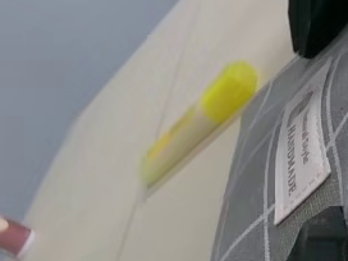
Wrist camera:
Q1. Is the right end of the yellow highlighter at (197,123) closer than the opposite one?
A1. Yes.

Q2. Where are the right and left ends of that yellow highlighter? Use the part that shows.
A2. (255,70) and (138,177)

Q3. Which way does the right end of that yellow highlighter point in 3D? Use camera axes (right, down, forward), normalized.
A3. [0.56, -0.54, -0.63]

